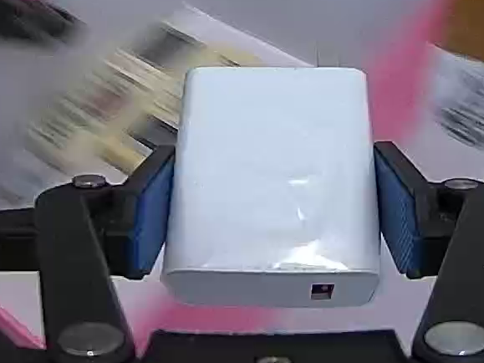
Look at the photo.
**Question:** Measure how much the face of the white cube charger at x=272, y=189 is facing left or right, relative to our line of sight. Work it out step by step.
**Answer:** Normal (right, down, forward): [-0.05, -0.46, -0.89]
Result: 0°.

